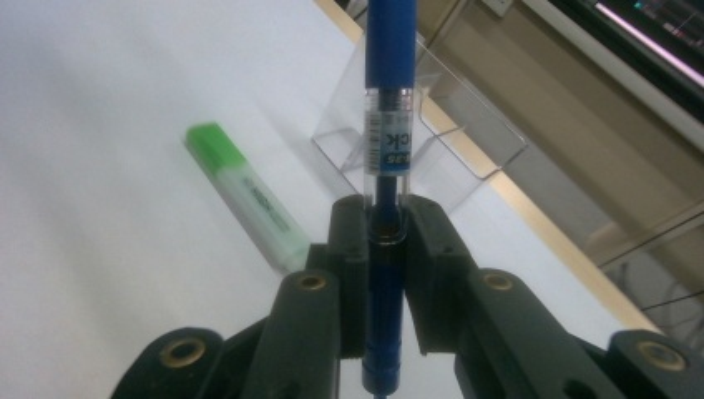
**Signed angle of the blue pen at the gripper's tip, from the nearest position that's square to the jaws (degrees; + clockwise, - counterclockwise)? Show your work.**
Ends: upper (393, 0); lower (381, 396)
Axis, lower to upper (right, down, forward): [0.00, -0.97, -0.24]
Fingers: [-0.01, -0.31, 0.95]
Result: 0

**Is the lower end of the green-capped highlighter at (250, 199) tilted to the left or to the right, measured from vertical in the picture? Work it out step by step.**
Ends: lower (303, 268); upper (194, 126)
Result: to the right

